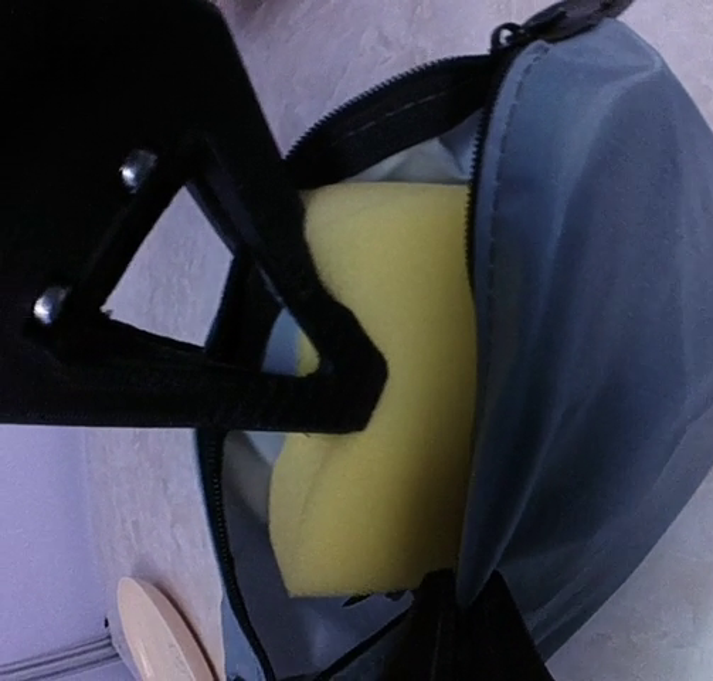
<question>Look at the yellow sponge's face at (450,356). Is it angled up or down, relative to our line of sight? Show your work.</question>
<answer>Normal (right, down, forward): (0.18, 0.14, -0.97)
Result: Down.</answer>
